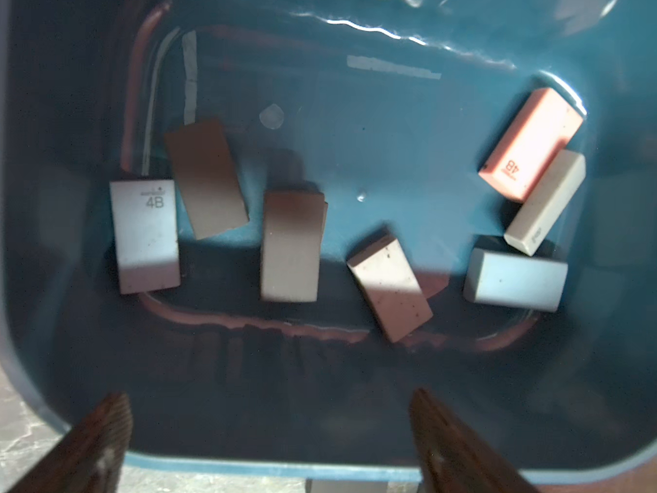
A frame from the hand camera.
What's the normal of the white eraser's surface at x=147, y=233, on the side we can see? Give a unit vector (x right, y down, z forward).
x=0.50, y=0.26, z=-0.83

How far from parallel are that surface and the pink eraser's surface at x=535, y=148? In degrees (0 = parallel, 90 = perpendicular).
14°

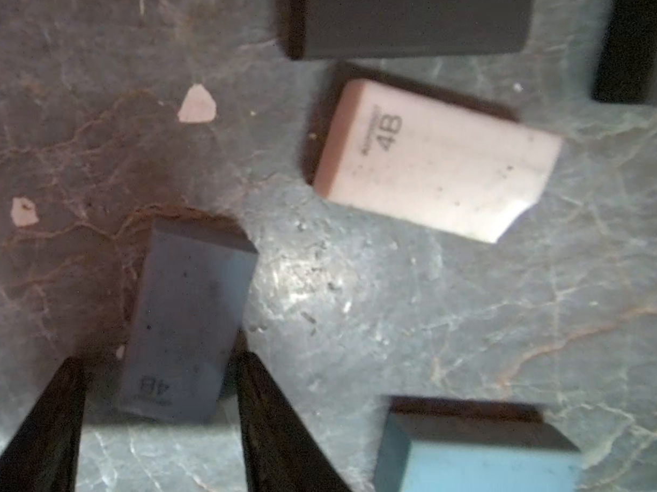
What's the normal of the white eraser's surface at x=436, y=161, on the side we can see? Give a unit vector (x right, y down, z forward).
x=0.39, y=0.39, z=-0.83

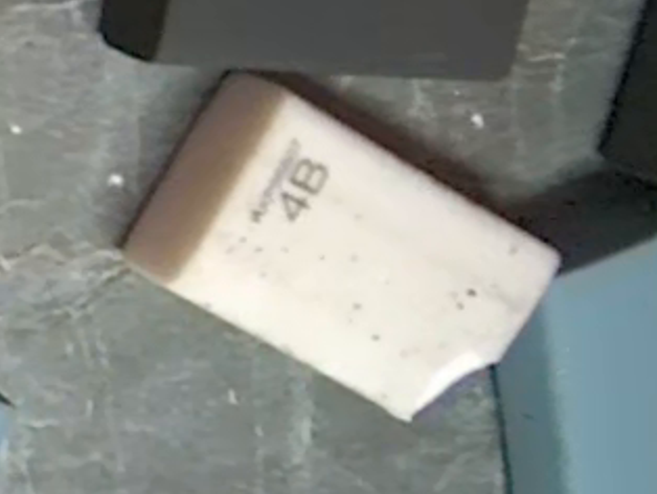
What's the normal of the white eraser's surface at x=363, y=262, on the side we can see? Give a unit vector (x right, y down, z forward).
x=0.66, y=0.37, z=-0.66

